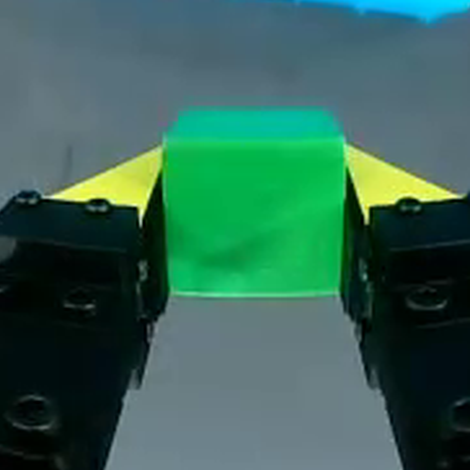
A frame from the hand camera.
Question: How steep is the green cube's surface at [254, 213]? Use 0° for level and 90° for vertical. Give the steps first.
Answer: Normal (right, down, forward): [-0.02, 0.32, -0.95]
Up: [-0.09, 0.23, -0.97]
Result: 7°

